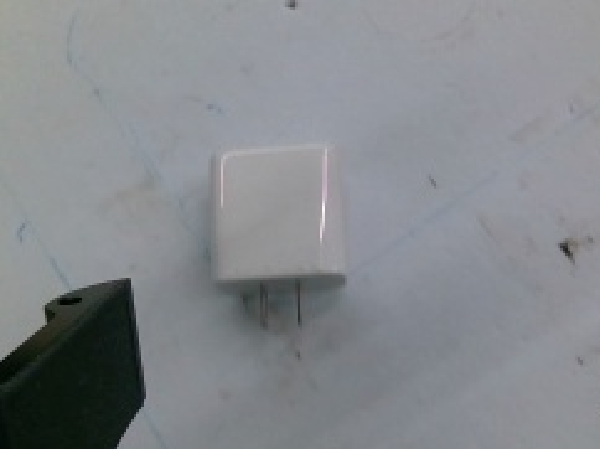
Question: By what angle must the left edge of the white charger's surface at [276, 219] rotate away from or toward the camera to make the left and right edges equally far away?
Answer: Turn it toward the camera by 8 degrees

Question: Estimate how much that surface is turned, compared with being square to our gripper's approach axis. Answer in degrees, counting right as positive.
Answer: -2

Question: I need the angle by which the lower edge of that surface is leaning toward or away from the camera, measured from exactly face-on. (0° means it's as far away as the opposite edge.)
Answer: Toward by 20 degrees

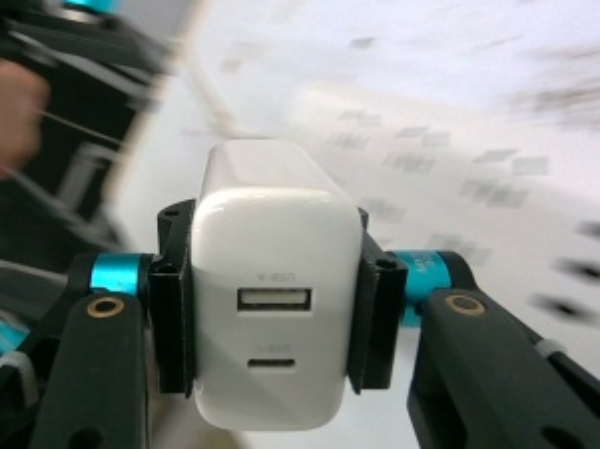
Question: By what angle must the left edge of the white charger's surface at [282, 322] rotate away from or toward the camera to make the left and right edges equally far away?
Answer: Turn it away from the camera by 7 degrees

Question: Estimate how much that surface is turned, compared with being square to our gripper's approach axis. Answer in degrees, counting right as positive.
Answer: -2

